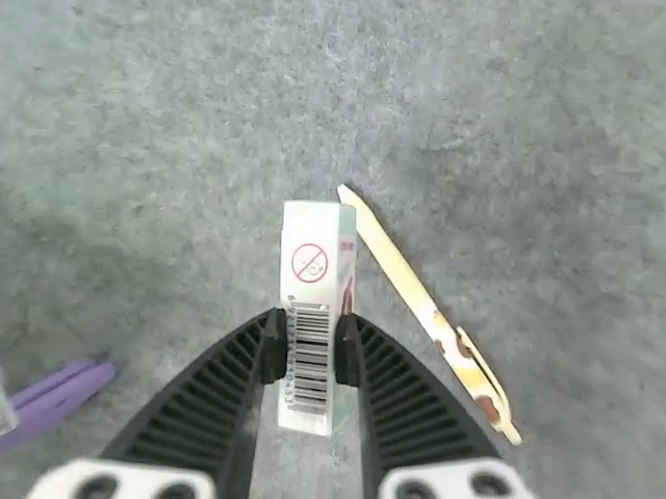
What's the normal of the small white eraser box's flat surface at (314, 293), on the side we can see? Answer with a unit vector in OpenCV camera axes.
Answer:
x=-0.23, y=-0.02, z=-0.97
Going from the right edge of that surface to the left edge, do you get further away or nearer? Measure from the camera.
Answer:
further away
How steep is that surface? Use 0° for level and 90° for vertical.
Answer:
13 degrees
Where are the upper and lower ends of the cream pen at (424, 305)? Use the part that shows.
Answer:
(338, 186) and (522, 442)
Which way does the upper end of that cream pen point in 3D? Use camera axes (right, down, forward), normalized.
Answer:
x=-0.58, y=-0.81, z=0.04
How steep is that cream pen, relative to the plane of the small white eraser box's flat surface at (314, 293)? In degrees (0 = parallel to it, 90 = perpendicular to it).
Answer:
6 degrees
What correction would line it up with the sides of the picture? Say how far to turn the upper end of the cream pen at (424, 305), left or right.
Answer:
turn it 36 degrees right
